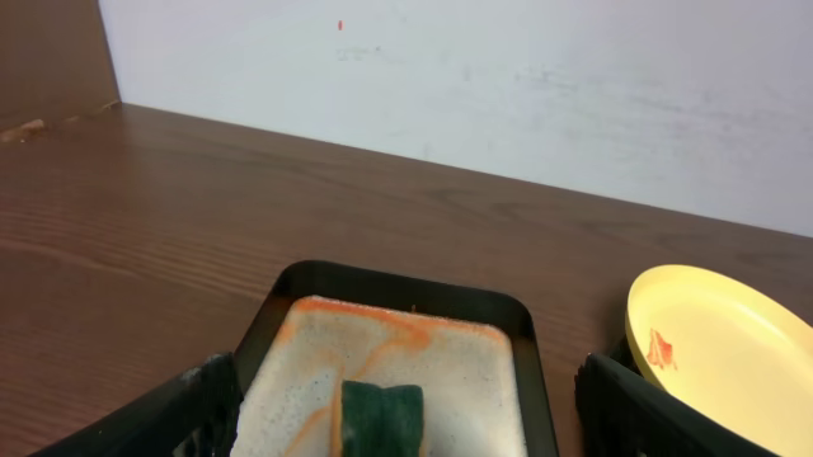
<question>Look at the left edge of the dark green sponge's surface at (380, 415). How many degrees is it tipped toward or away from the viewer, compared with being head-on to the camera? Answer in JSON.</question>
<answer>{"direction": "toward", "degrees": 6}</answer>
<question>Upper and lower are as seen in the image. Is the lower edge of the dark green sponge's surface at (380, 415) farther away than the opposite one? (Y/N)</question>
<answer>N</answer>
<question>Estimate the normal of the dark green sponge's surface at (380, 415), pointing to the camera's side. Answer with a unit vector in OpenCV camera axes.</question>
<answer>(0.14, -0.78, -0.61)</answer>
